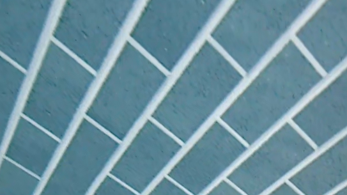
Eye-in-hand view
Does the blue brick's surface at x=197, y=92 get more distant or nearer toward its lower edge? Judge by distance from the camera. More distant
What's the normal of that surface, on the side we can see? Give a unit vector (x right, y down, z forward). (-0.40, 0.61, -0.69)
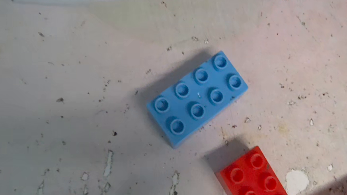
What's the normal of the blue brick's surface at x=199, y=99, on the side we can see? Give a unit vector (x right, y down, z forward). (0.00, -0.31, -0.95)
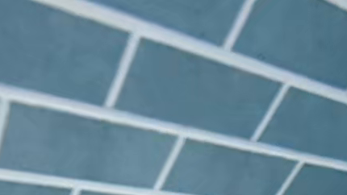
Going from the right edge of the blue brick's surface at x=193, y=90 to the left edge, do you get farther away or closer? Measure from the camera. Closer
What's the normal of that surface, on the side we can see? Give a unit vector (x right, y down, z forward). (0.48, 0.53, -0.70)
